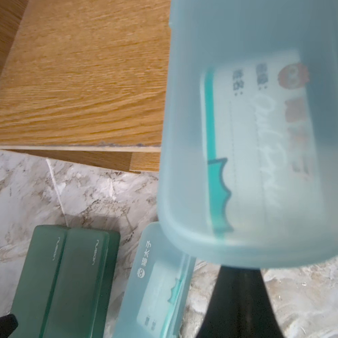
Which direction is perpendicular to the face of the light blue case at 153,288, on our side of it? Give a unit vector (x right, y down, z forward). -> [-0.58, -0.16, -0.80]
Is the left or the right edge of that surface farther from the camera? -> left
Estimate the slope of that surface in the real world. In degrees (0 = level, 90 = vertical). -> 1 degree
